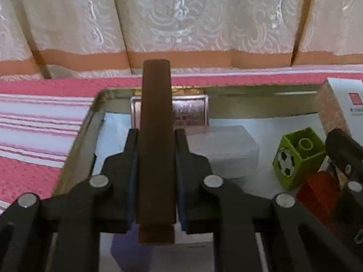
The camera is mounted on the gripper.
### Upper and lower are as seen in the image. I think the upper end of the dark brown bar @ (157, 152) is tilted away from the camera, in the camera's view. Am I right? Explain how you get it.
Ends: upper (157, 60); lower (156, 244)
Axis, lower to upper (right, down, forward): (-0.06, -0.87, 0.49)
Result: Yep

